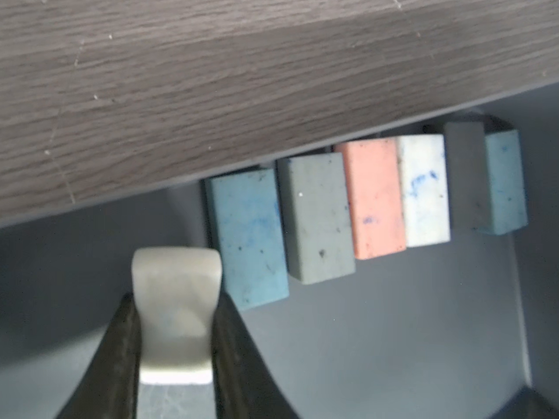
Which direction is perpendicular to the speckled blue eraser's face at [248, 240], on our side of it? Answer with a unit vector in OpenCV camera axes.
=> x=0.56, y=0.17, z=-0.81
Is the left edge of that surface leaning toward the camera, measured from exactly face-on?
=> Yes
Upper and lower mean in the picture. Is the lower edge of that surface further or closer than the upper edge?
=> Further
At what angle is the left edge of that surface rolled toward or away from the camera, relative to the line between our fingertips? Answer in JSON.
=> {"direction": "toward", "degrees": 15}
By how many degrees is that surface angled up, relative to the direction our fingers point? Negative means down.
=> 27
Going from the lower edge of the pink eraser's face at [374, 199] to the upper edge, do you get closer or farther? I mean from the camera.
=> Closer
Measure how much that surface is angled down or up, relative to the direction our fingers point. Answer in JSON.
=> {"direction": "up", "degrees": 28}
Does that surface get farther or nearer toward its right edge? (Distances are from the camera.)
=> Farther
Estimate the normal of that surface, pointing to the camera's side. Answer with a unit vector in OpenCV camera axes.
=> x=0.57, y=0.16, z=-0.81
